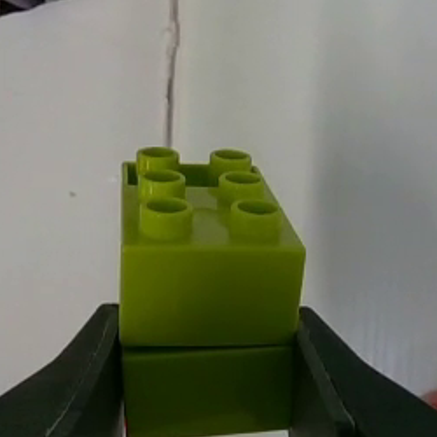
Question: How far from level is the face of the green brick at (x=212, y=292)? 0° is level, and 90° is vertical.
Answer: 47 degrees

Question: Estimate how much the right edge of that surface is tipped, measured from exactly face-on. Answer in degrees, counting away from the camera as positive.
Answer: 7

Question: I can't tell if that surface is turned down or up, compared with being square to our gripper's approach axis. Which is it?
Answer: up

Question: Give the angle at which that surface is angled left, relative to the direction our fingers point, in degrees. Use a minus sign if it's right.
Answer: -7

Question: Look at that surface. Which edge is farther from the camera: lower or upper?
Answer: lower

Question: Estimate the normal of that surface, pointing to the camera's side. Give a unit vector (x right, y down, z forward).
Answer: [0.11, 0.37, -0.92]

